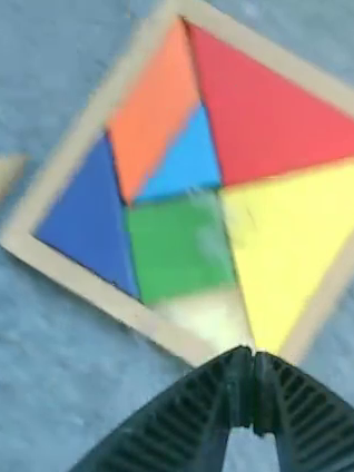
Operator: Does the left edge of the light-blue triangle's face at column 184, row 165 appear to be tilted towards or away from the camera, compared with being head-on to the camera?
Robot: away
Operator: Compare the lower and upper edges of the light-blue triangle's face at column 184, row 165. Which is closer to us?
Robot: lower
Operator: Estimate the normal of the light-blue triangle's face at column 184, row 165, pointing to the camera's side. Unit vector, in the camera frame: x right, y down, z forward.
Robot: (-0.22, -0.13, -0.97)
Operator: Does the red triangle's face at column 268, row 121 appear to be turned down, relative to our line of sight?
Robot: no
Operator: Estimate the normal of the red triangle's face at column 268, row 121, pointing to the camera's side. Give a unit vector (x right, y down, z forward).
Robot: (-0.21, -0.14, -0.97)
